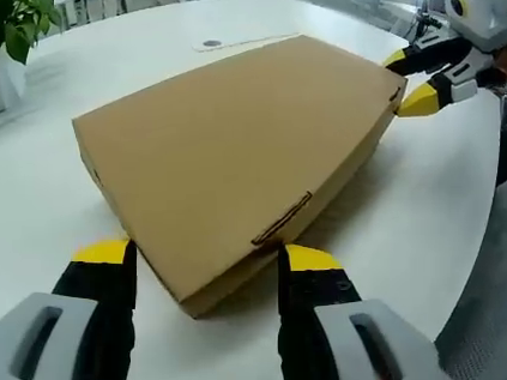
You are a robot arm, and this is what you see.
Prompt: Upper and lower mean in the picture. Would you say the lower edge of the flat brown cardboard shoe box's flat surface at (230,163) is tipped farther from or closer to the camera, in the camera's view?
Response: closer

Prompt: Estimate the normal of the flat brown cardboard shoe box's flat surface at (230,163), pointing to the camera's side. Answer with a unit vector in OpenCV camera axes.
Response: (0.10, -0.59, -0.80)

